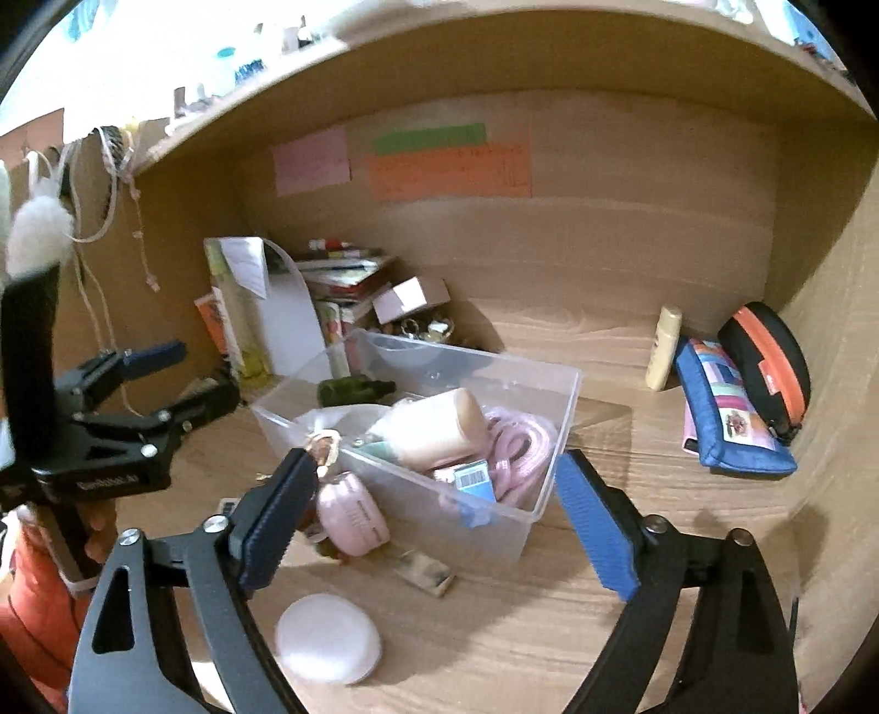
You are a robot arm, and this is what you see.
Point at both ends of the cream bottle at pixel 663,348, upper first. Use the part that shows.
672,305 and 651,390

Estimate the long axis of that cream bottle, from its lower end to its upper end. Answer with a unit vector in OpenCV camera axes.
(-0.11, -0.84, -0.53)

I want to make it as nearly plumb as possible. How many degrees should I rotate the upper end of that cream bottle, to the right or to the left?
0°

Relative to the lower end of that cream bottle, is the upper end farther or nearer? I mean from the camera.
nearer

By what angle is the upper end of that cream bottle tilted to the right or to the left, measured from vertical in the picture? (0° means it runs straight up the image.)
right by 14°

